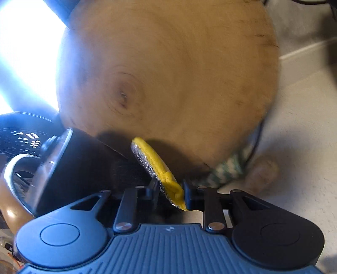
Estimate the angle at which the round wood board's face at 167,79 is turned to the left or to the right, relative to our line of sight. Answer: 23° left
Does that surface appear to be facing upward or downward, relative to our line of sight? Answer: down
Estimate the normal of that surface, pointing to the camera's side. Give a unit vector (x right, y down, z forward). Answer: [-0.39, 0.48, -0.79]
